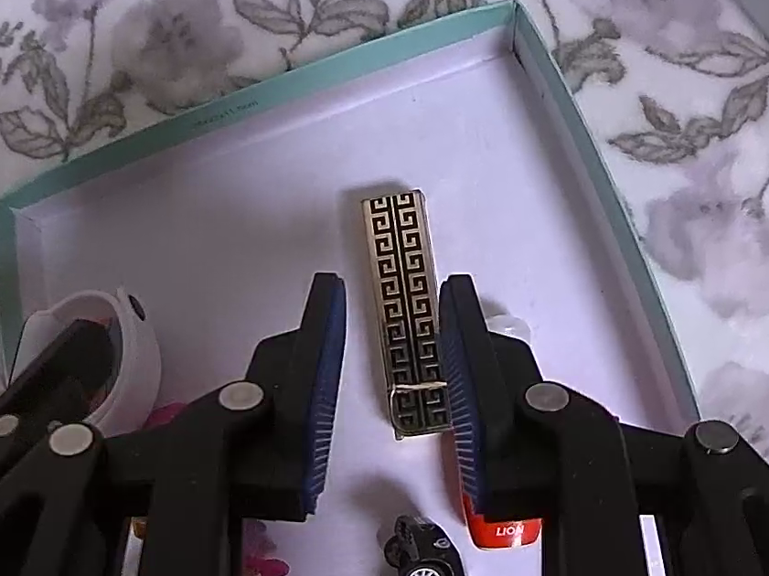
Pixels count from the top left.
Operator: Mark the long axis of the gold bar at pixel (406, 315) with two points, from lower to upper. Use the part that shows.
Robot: (420, 437) and (392, 191)
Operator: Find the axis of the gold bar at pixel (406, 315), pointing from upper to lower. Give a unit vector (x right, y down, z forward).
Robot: (0.10, 0.98, -0.14)
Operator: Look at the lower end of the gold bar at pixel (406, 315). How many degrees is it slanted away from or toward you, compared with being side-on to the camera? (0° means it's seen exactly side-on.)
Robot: 5° toward me
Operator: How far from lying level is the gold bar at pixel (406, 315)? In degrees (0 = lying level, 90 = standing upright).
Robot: 1°
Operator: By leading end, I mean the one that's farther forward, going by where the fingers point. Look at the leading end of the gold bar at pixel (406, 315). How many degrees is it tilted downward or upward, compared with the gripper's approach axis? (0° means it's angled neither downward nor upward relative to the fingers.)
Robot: 52° upward
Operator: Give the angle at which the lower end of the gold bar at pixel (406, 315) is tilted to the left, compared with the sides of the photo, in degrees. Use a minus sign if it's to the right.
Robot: -7
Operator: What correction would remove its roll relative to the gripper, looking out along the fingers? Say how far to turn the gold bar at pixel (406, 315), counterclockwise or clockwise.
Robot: turn it 8° clockwise
